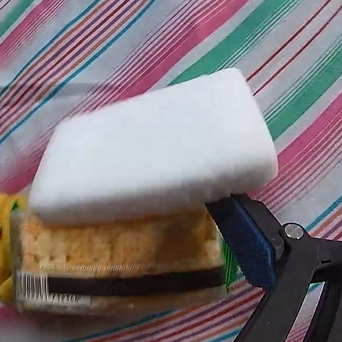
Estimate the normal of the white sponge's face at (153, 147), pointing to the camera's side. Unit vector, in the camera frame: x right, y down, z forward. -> x=-0.26, y=-0.53, z=-0.81
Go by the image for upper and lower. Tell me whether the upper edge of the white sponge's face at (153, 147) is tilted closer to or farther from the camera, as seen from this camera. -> farther from the camera
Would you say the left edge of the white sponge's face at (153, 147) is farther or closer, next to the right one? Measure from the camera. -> farther
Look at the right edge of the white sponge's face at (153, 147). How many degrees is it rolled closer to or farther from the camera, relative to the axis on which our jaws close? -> closer to the camera by 28°
